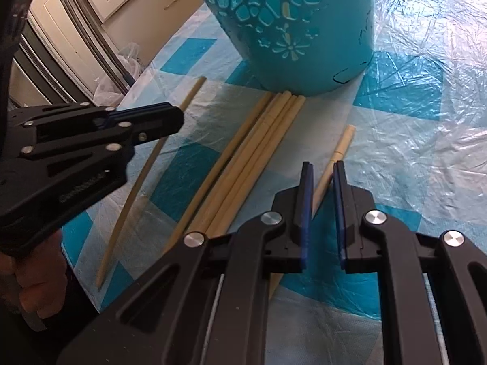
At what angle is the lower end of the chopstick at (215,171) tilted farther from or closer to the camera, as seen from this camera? 6 degrees closer
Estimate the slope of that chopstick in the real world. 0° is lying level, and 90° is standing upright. 1 degree
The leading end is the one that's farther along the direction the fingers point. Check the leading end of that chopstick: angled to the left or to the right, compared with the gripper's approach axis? right
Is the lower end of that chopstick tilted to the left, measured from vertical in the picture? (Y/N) Y
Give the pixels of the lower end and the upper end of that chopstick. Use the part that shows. (166,253) and (270,92)
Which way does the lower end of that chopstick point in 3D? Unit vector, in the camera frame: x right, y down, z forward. [-0.53, 0.84, -0.12]
